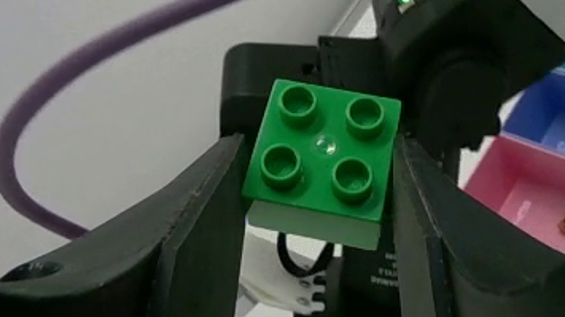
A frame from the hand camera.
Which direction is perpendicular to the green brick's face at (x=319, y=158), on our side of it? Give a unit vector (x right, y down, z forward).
(-0.03, -0.36, -0.93)
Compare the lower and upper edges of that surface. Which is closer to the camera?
Lower
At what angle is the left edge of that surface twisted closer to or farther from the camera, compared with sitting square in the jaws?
Closer by 3°
